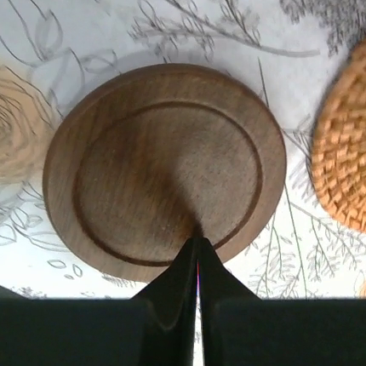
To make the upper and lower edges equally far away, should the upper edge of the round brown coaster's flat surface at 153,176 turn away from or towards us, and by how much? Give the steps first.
Normal (right, down, forward): [0.18, 0.47, -0.86]
Result: Turn it 27° away from us.

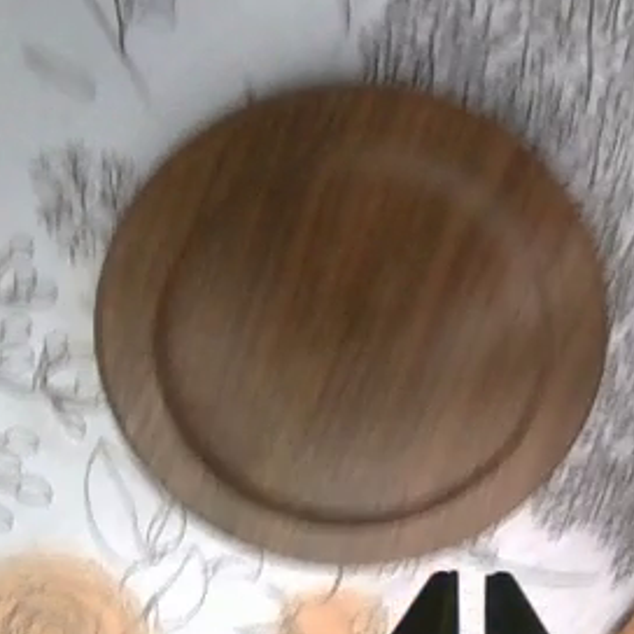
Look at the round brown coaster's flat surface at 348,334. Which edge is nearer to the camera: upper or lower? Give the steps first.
Normal (right, down, forward): [0.00, 0.28, -0.96]
Result: The upper edge.

